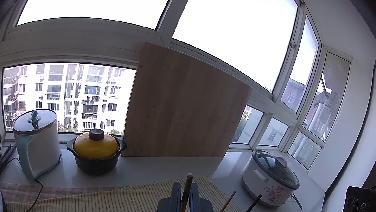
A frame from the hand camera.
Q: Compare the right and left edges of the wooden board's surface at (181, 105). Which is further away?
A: the right edge
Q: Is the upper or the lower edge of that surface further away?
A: the lower edge
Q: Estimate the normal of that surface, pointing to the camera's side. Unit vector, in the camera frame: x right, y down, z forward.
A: x=0.48, y=0.28, z=-0.83
